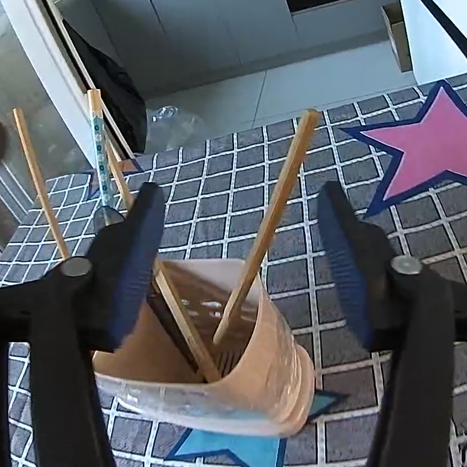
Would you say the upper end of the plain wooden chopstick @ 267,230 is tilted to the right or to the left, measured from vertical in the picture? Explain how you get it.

Ends: upper 313,109; lower 215,346
Result: right

